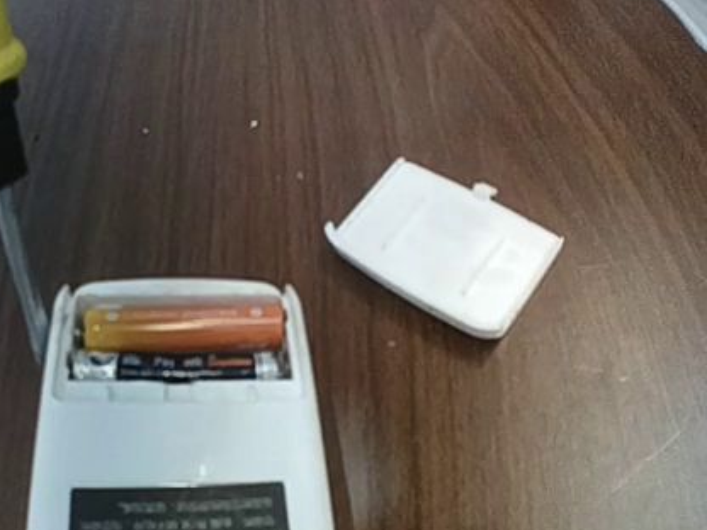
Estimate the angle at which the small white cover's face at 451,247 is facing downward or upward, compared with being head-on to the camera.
upward by 36 degrees
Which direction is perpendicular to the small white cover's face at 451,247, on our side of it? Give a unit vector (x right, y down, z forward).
[-0.14, -0.57, -0.81]
